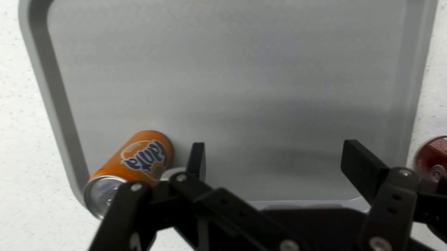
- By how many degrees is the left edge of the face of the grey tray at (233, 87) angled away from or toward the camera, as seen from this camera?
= 2 degrees away from the camera
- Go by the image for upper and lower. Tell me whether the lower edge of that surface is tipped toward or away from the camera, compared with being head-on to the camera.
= away from the camera
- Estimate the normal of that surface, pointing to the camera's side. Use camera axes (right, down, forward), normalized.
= [-0.07, 0.35, -0.93]
